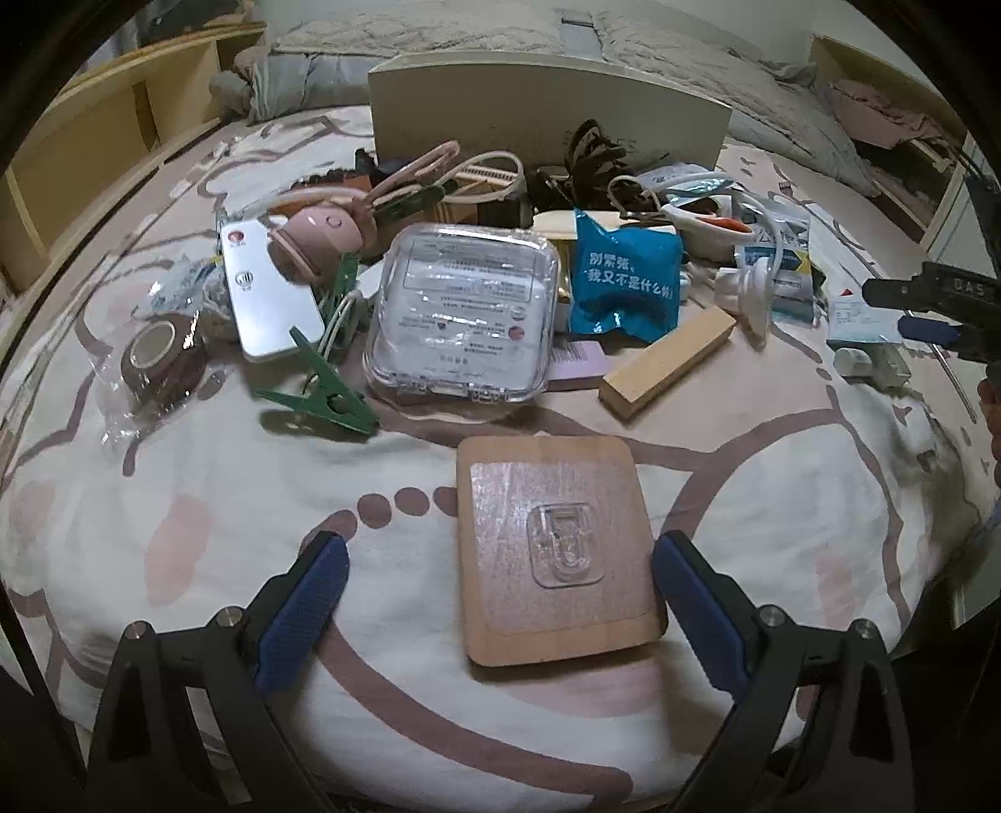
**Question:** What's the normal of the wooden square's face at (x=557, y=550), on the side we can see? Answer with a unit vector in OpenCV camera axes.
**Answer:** x=0.09, y=-0.57, z=-0.81

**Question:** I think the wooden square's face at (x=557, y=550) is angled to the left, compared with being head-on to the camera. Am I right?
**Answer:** no

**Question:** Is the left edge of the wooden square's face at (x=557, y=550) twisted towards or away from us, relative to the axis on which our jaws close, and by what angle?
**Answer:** 4 degrees towards

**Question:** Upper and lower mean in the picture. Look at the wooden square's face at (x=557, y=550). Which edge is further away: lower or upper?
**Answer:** upper

